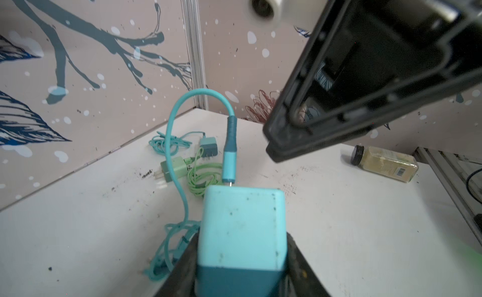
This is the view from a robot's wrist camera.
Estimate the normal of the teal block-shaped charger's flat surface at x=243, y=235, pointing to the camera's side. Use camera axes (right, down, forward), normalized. x=0.02, y=-0.35, z=-0.94
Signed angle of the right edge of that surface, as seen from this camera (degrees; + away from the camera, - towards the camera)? 2
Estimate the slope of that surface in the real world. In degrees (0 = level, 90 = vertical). 36 degrees
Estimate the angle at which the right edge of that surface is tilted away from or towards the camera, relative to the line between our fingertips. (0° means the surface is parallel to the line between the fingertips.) 0 degrees
